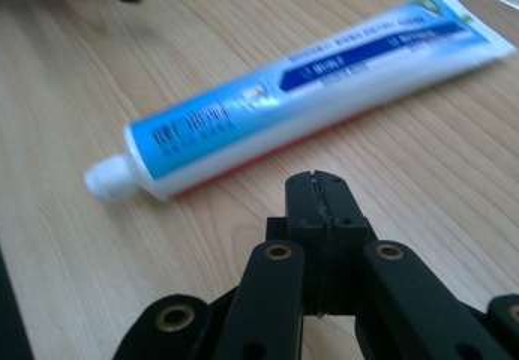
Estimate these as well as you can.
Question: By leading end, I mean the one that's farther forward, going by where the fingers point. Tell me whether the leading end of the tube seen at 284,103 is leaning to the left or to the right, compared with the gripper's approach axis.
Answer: to the right

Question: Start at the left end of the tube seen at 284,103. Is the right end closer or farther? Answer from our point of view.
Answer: farther

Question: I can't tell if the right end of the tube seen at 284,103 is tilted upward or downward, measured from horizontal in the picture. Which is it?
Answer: upward

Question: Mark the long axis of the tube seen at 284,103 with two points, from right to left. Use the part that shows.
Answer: 505,6 and 88,190

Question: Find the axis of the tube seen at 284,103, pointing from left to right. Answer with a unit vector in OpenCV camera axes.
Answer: (0.89, -0.43, 0.12)

